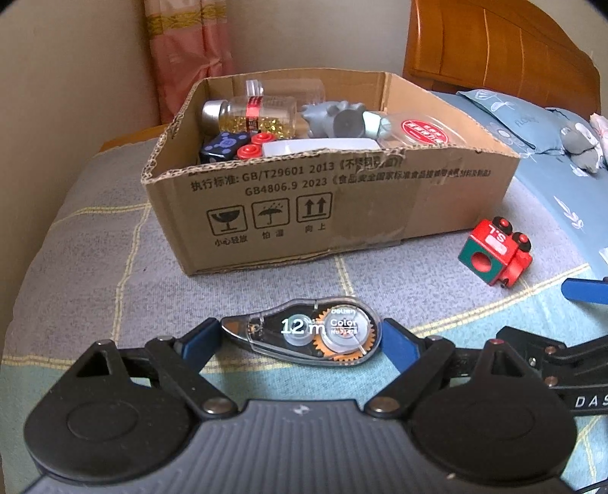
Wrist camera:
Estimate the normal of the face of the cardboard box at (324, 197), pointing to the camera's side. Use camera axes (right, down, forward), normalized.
(0.22, 0.71, -0.67)
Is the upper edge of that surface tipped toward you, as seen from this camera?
Yep.
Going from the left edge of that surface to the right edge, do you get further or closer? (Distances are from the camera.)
Further.
